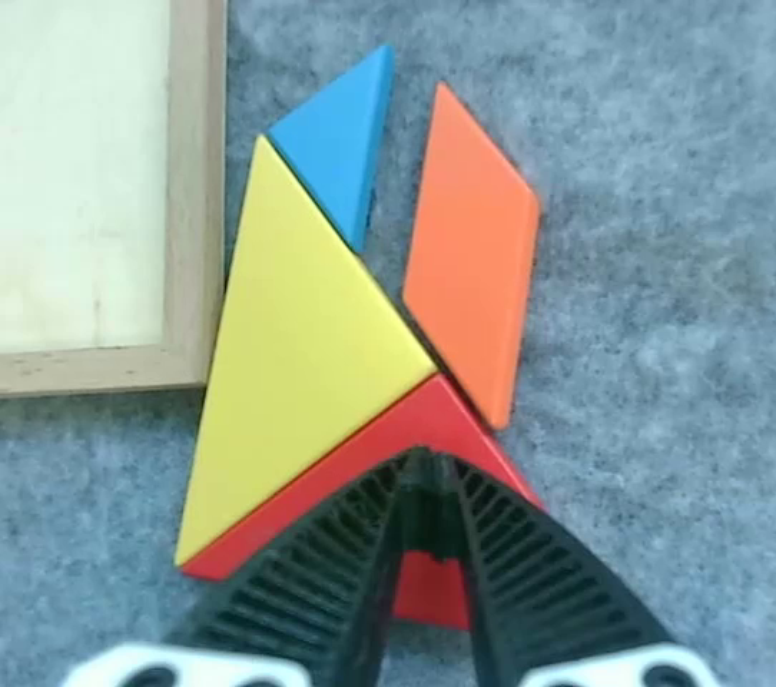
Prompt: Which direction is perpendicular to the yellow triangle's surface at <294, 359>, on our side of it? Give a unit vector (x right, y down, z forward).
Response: [-0.32, -0.14, -0.94]

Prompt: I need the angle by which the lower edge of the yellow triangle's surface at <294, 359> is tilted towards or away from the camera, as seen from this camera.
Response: 7° towards.

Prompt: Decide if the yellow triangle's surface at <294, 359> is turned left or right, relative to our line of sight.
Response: Left.

